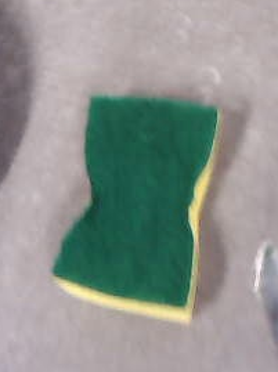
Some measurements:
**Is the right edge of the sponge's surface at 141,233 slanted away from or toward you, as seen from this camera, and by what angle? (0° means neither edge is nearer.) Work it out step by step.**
Normal (right, down, forward): [-0.15, -0.24, -0.96]
Result: Toward me by 9 degrees.

